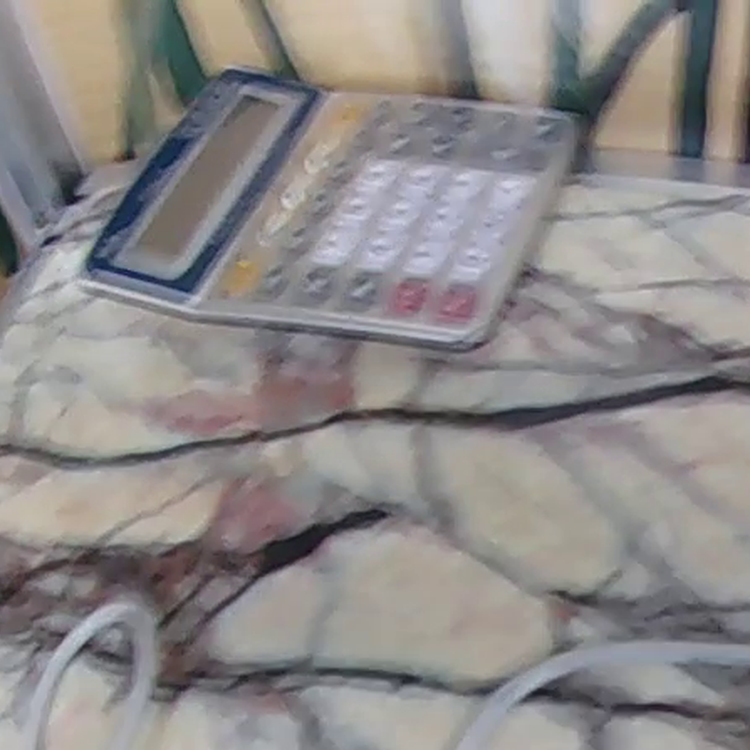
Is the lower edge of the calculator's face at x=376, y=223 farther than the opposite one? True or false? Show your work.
Normal (right, down, forward): x=-0.11, y=-0.61, z=-0.79
Result: false
